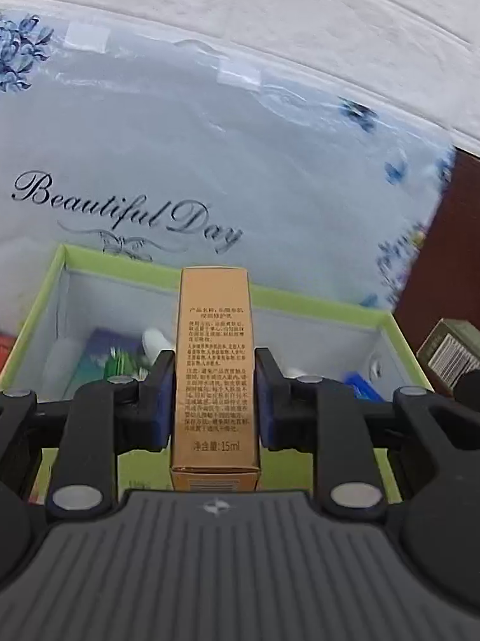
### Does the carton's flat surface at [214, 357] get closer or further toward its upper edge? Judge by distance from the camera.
further

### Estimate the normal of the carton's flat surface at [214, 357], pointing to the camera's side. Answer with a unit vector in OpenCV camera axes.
x=0.01, y=-0.68, z=-0.73

